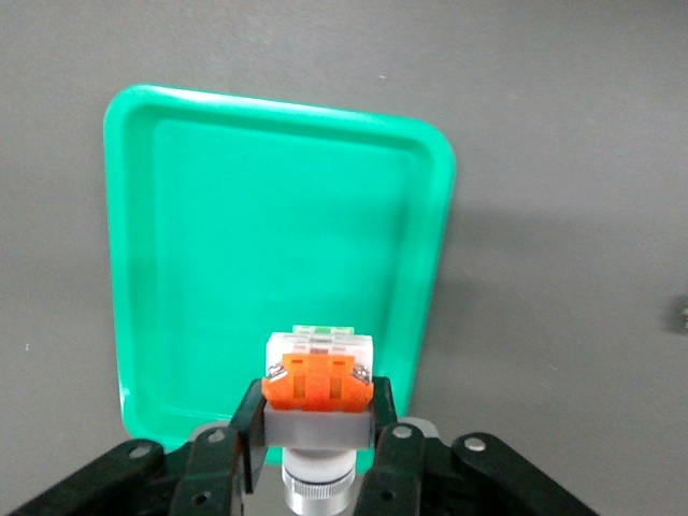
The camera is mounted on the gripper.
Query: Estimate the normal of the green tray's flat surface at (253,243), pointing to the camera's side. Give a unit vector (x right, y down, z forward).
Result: [-0.03, 0.31, -0.95]
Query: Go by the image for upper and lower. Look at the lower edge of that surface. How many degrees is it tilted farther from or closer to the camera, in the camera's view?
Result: 17° farther.
